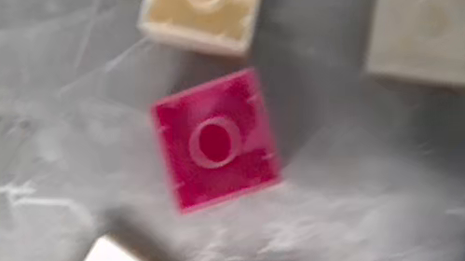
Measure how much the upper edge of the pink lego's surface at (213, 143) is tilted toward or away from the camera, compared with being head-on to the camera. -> Away by 1 deg.
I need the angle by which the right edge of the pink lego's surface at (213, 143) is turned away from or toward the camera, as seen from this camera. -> Toward by 4 deg.
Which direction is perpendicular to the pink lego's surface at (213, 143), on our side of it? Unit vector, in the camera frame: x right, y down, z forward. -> (-0.05, -0.04, -1.00)
